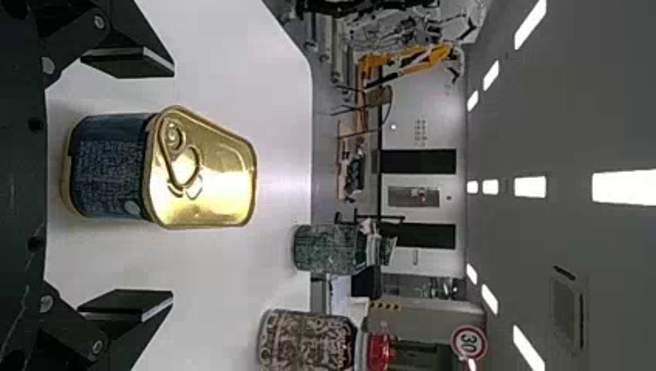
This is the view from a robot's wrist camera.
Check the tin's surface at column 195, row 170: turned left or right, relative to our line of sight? Right
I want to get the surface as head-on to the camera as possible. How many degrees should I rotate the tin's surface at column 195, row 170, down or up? 0°
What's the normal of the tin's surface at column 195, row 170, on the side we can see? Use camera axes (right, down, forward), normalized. [0.96, 0.02, -0.26]
